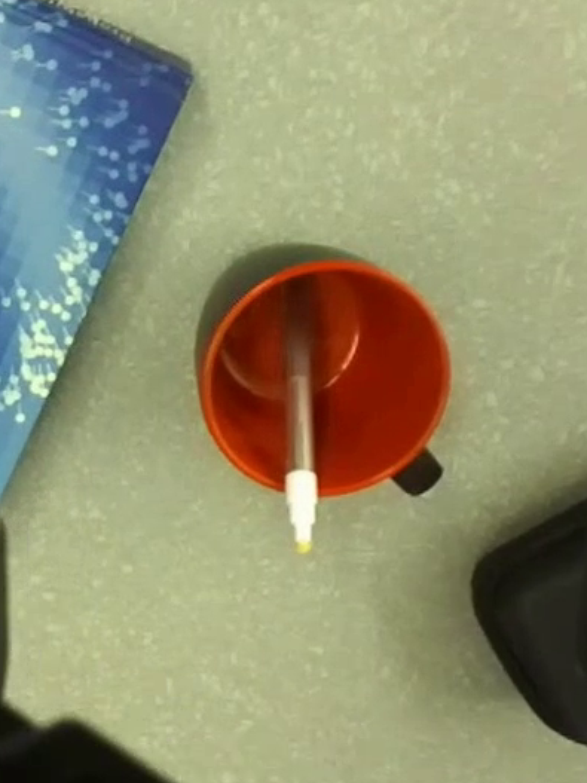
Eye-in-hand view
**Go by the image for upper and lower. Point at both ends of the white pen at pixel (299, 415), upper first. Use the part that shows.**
(297, 277) and (302, 553)

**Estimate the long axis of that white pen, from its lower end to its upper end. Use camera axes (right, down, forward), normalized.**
x=-0.01, y=-0.86, z=0.51

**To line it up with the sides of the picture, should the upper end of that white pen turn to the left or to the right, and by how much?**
turn it 1° right

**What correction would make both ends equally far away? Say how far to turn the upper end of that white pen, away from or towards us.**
turn it 30° towards us

